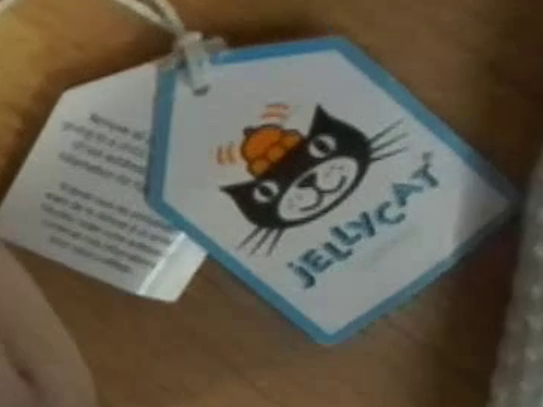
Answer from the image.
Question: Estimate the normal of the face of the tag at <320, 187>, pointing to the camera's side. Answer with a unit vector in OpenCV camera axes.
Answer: [0.24, 0.36, -0.90]

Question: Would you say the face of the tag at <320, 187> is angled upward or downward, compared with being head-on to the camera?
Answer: down

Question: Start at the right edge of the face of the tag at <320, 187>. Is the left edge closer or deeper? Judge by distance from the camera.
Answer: closer

